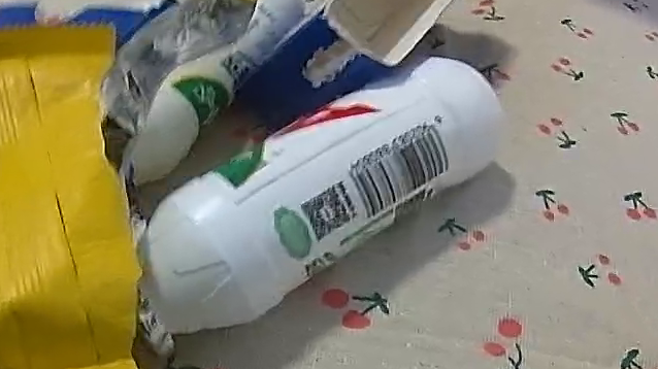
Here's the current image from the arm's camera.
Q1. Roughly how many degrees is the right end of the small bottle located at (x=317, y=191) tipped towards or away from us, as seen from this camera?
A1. 25 deg away

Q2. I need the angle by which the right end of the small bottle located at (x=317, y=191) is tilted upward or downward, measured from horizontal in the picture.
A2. 32 deg up

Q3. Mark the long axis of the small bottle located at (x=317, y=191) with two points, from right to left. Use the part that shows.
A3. (x=493, y=90) and (x=147, y=305)

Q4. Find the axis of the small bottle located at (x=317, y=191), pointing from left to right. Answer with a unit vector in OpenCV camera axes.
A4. x=0.77, y=-0.50, z=0.40

